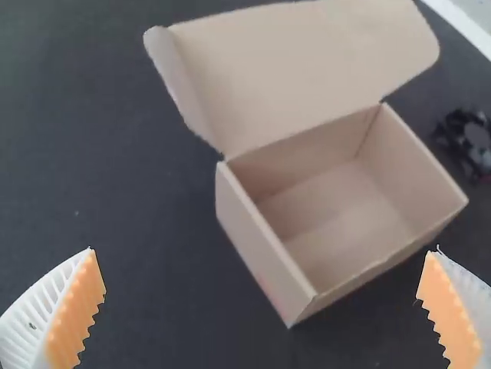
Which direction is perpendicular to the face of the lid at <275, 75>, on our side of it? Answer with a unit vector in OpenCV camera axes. (0.30, -0.24, -0.92)
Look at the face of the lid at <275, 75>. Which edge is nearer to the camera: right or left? the left edge
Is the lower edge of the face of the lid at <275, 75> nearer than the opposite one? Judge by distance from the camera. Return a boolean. true
